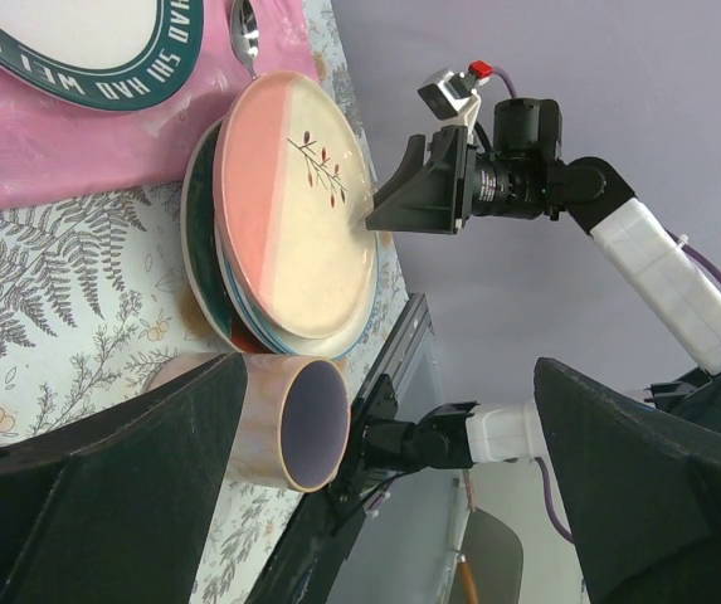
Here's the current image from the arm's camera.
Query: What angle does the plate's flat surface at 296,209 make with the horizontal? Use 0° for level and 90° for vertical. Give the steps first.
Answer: Normal (right, down, forward): (0.87, -0.04, -0.50)
Up: (0.89, -0.01, -0.46)
Result: 3°
